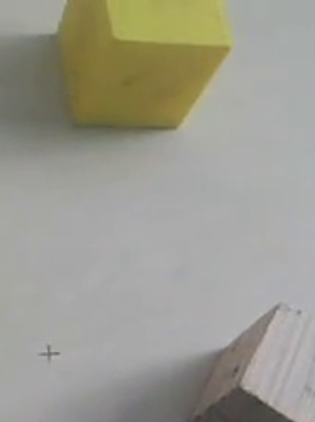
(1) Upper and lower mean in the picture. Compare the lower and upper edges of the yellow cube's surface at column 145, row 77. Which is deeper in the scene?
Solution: Lower.
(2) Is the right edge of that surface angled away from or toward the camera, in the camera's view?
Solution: Away.
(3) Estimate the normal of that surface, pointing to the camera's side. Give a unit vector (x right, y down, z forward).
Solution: (0.19, 0.84, -0.50)
